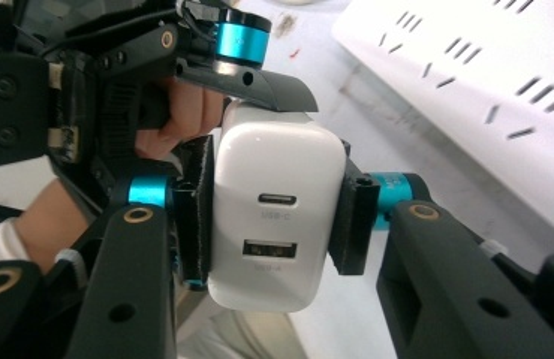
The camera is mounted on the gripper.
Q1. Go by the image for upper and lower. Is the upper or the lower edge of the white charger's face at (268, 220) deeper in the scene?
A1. the lower edge

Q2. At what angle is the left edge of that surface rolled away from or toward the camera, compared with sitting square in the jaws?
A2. 1° away from the camera

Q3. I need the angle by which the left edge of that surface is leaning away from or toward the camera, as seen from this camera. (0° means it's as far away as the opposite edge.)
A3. 5° toward the camera

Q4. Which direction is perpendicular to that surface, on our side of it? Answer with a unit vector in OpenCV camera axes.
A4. x=0.10, y=0.30, z=-0.95

